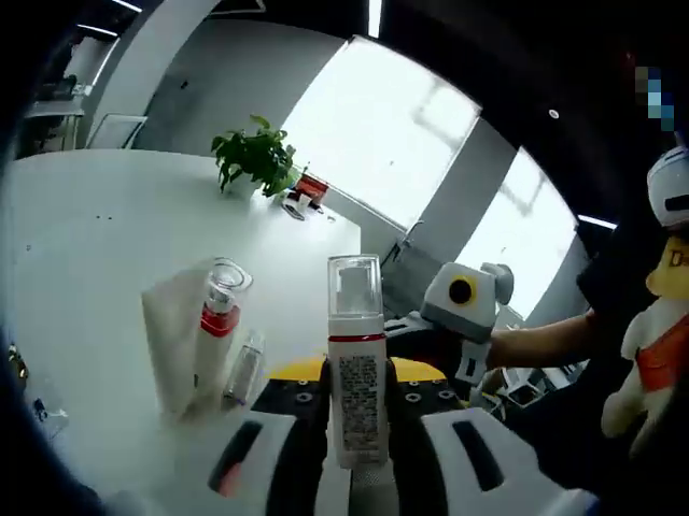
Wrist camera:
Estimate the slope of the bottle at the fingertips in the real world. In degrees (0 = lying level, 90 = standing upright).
44 degrees
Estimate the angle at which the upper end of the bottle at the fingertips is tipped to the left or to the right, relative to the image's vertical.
left by 1 degree
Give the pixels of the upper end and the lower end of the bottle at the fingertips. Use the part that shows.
<355, 256> and <359, 467>
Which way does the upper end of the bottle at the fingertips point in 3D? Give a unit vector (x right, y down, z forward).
[-0.01, -0.96, 0.28]
